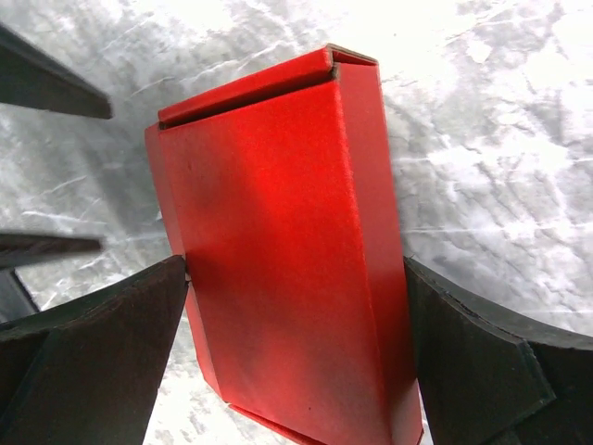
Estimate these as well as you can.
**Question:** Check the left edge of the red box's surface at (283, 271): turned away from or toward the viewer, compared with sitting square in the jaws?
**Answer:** away

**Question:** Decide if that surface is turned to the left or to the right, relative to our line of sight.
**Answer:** left

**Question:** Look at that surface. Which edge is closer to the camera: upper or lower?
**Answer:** upper

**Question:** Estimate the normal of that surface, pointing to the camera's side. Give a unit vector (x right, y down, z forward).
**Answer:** [-0.60, 0.26, -0.76]

